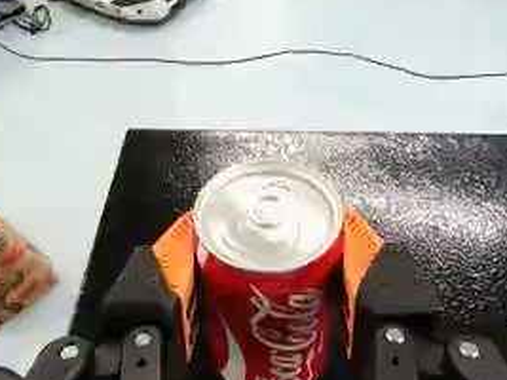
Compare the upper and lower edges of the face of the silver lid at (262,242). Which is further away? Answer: The upper edge.
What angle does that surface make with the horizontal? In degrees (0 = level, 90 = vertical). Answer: 1 deg.
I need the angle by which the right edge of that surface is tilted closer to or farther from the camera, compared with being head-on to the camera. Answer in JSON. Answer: {"direction": "farther", "degrees": 1}
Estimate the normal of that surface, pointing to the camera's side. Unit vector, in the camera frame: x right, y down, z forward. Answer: x=0.00, y=-0.63, z=-0.78
